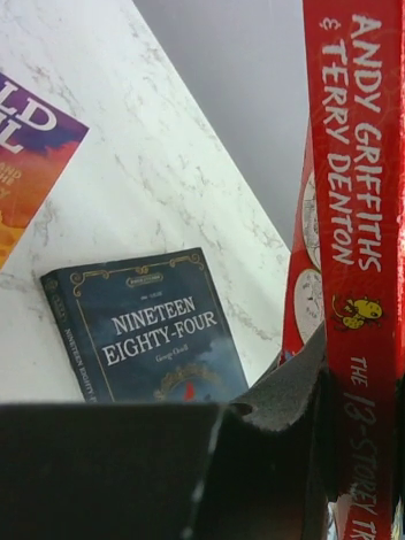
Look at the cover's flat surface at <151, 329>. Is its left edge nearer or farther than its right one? nearer
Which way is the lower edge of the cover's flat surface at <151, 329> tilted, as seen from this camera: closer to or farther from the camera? closer
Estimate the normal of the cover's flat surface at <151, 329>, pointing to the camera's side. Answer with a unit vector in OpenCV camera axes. x=0.71, y=-0.30, z=-0.64
